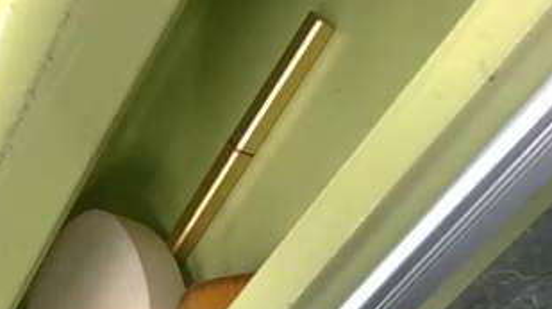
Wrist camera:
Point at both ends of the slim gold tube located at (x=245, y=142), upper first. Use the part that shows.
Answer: (x=324, y=19) and (x=172, y=256)
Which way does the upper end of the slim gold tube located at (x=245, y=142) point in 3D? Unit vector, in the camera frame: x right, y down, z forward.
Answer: (0.54, -0.78, -0.32)
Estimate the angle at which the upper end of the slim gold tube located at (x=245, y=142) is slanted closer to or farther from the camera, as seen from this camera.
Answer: 20 degrees closer.
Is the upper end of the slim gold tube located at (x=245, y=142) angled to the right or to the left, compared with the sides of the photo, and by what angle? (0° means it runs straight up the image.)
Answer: 33 degrees right.
